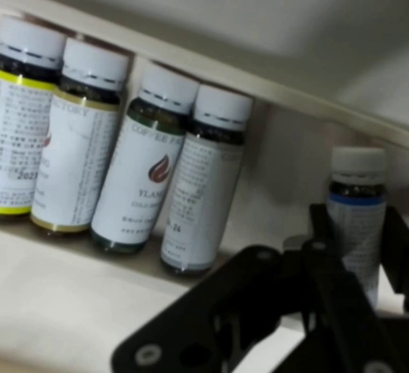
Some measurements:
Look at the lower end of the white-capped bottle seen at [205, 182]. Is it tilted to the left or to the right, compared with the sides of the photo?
Left
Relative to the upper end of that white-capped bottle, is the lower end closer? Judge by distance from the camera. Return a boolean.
False
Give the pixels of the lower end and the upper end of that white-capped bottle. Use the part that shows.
[183, 275] and [227, 90]
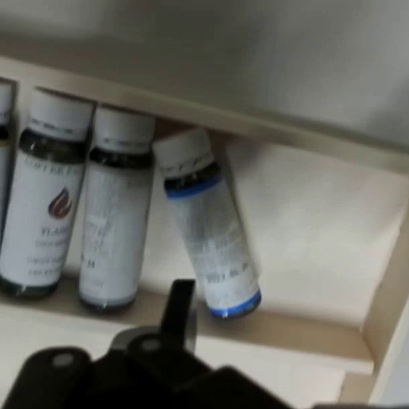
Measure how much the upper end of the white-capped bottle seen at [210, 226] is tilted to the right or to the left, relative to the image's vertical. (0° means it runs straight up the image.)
19 deg left
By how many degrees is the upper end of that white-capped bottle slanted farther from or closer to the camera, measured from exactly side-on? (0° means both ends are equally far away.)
16 deg closer
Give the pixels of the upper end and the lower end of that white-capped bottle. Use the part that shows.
[177, 134] and [241, 316]
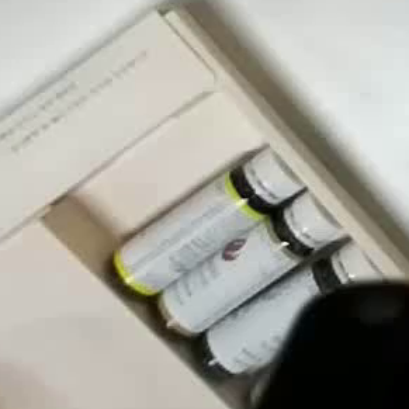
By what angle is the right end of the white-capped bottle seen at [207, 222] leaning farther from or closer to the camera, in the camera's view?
21 deg closer
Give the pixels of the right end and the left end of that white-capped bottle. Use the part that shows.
[285, 166] and [123, 282]
